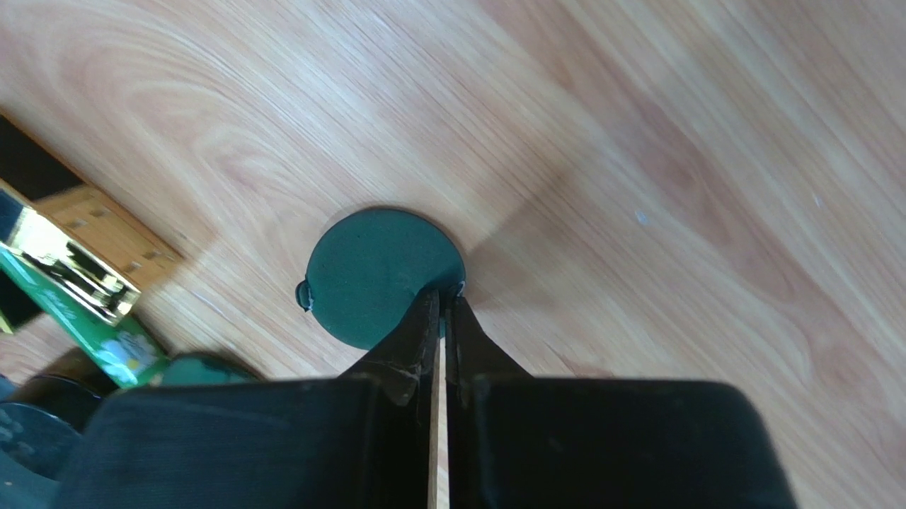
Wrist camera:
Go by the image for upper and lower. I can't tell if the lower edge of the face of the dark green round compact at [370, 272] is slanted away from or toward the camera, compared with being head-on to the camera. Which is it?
away

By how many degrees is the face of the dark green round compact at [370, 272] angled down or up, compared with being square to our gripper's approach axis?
up by 31 degrees

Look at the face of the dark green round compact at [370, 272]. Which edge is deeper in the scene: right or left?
left

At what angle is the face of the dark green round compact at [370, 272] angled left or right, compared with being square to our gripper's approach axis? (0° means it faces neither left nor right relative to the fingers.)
left by 8 degrees

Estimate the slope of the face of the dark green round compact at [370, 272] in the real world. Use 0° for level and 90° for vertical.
7 degrees

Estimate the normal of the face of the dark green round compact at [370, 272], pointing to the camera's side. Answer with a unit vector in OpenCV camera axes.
[-0.12, 0.34, -0.93]

